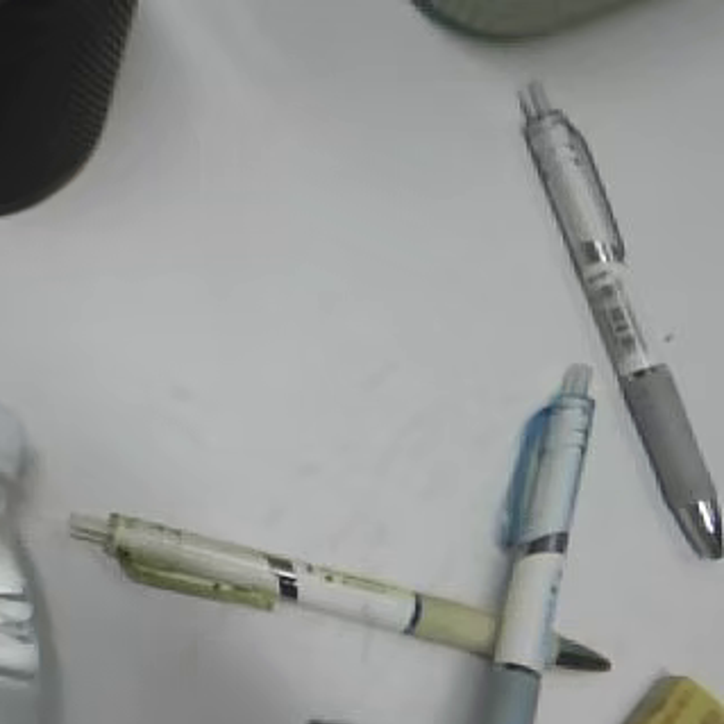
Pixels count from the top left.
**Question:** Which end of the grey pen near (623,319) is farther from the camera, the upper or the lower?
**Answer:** upper

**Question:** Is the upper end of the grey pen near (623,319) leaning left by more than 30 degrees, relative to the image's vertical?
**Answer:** no

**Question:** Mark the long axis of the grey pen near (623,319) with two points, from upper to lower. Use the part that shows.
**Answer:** (534,81) and (713,560)

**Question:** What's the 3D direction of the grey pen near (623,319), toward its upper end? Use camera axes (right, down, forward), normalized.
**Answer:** x=-0.31, y=-0.93, z=0.20

